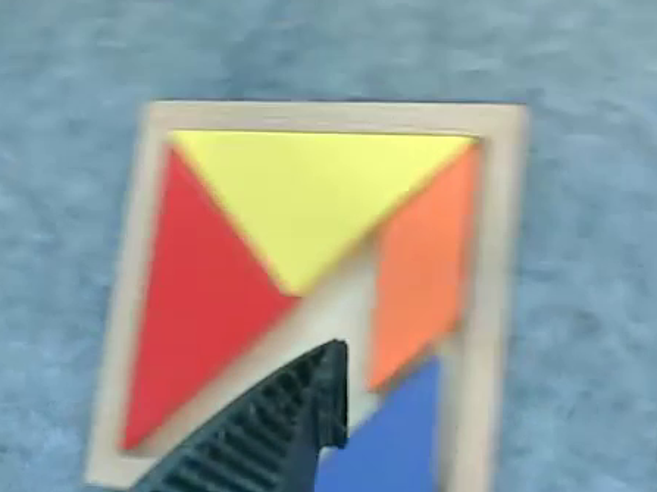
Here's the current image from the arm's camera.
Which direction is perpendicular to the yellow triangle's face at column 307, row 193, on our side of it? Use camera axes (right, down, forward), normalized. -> [-0.30, -0.15, -0.94]
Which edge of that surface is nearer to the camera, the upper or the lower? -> lower
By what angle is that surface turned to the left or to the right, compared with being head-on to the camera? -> 20 degrees left
